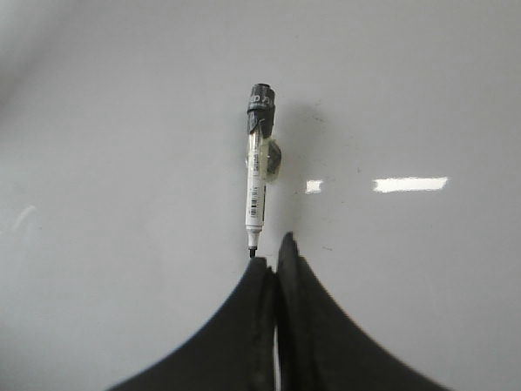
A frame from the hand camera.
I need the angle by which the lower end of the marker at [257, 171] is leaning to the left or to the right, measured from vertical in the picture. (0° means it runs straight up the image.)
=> 3° left
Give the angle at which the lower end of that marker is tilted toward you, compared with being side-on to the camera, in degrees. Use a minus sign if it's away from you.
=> -7
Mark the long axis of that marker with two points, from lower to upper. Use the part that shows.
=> [252, 257] and [262, 83]
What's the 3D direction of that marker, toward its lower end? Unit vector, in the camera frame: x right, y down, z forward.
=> x=-0.06, y=0.98, z=0.17
